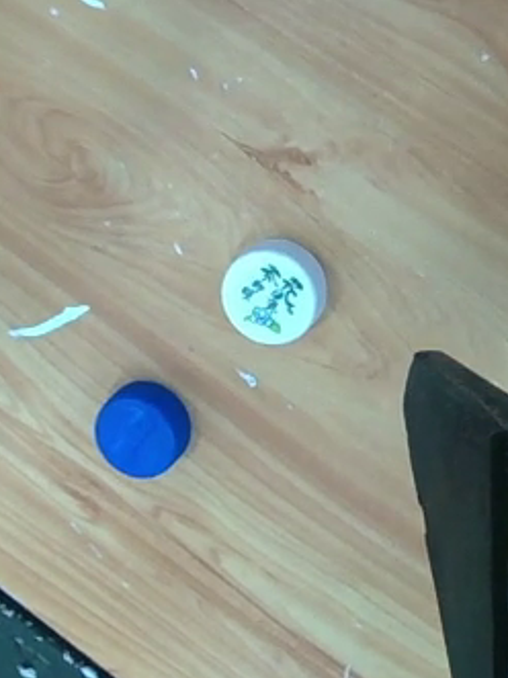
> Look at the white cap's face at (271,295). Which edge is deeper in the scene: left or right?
The left edge.
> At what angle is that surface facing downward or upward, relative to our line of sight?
Downward by 18 degrees.
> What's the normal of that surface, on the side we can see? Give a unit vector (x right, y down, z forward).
x=-0.29, y=0.35, z=-0.89
